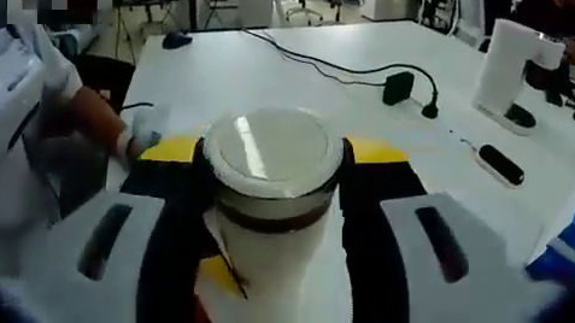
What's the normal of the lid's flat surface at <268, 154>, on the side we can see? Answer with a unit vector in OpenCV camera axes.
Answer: (0.02, -0.58, -0.82)
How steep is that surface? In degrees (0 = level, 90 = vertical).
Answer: 8 deg.
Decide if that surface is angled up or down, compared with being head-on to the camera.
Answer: Up.
